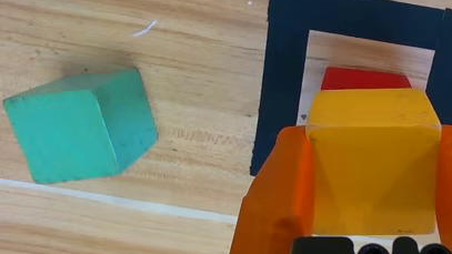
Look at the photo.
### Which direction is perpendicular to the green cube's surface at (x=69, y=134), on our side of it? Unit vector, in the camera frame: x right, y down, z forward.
[-0.26, 0.33, -0.91]

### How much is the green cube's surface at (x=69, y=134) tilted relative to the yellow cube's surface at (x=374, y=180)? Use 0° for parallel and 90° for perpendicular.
7°

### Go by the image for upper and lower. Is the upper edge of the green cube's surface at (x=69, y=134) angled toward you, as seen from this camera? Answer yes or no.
Yes

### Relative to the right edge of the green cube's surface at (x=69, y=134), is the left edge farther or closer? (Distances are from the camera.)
Farther

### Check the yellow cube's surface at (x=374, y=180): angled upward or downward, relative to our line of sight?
Downward

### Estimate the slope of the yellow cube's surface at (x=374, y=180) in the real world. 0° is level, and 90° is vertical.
6°

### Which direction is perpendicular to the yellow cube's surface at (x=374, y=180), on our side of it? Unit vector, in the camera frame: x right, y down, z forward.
[-0.28, 0.43, -0.86]

